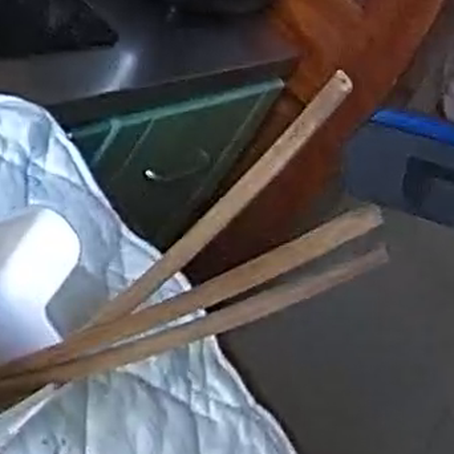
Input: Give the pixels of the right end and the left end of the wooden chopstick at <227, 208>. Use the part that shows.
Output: <347, 77> and <94, 328>
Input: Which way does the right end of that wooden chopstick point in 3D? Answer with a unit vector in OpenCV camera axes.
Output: x=0.72, y=-0.64, z=-0.27
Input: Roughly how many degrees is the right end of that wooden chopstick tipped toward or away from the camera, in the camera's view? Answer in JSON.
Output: {"direction": "toward", "degrees": 15}
